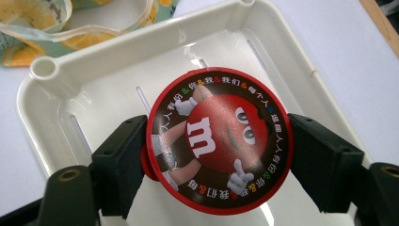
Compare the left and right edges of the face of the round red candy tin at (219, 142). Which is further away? Right.
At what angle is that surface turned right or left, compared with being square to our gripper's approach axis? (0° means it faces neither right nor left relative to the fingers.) Right by 4 degrees.
